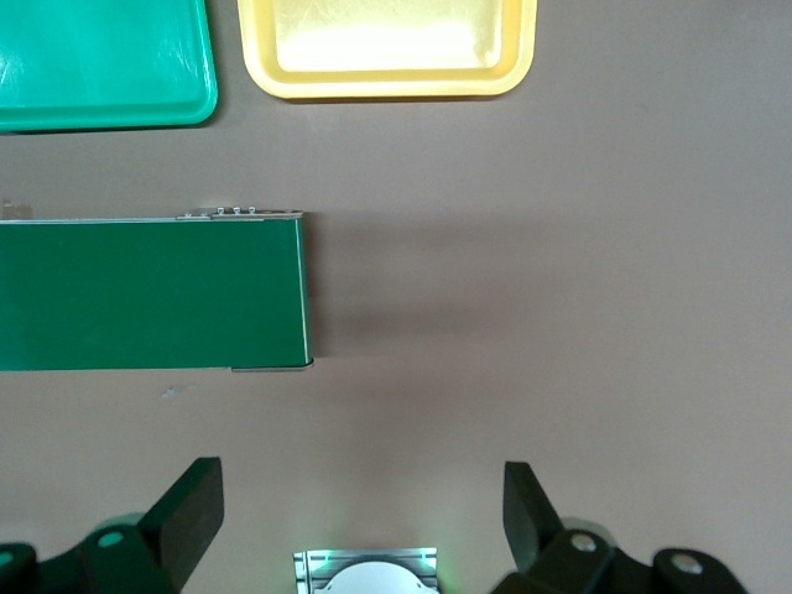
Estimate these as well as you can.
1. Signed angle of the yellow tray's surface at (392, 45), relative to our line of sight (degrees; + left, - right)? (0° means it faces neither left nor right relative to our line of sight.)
-1
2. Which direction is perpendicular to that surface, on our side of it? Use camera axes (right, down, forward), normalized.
[0.02, 0.31, -0.95]
